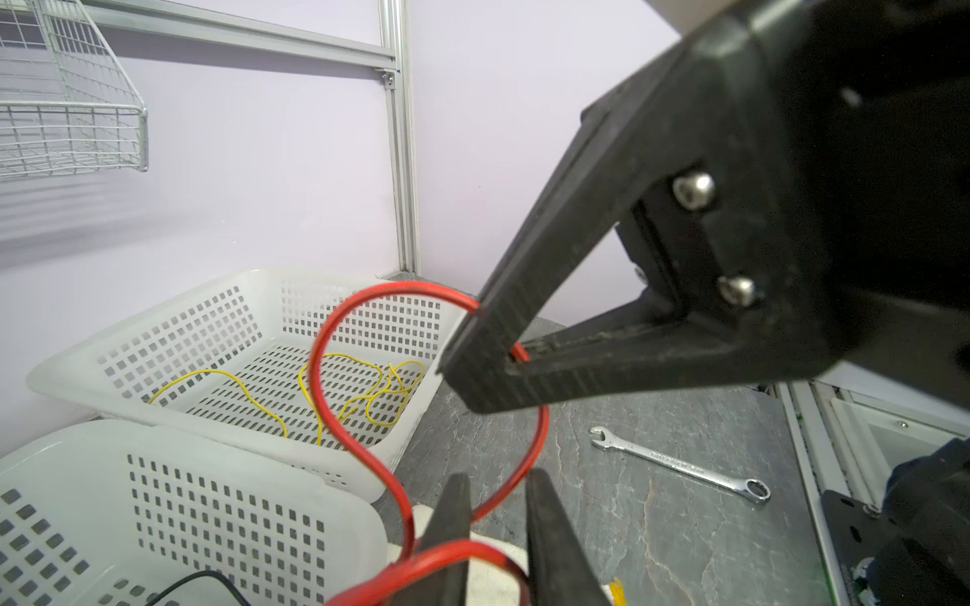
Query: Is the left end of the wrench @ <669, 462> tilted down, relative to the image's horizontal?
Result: no
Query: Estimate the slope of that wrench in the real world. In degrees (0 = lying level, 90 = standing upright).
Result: 1°
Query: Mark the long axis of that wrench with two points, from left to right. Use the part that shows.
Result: <589, 433> and <770, 497>
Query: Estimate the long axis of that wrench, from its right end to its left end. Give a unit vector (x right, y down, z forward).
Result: x=-0.92, y=-0.22, z=0.33
